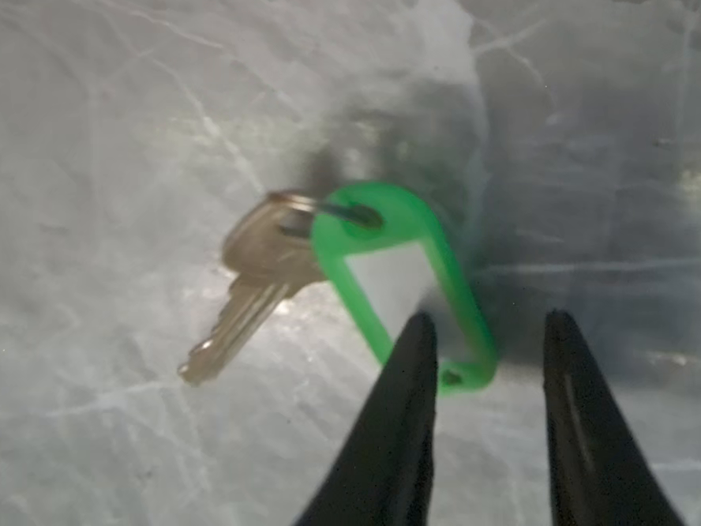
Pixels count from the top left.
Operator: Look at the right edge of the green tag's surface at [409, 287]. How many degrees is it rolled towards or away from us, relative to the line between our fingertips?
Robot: towards by 6°
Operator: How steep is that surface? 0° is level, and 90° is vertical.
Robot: 1°
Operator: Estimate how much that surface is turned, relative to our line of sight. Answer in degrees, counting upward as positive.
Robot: -33
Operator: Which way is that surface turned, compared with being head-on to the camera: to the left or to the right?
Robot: left
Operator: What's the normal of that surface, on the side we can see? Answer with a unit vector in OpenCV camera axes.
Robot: x=-0.31, y=0.49, z=-0.81
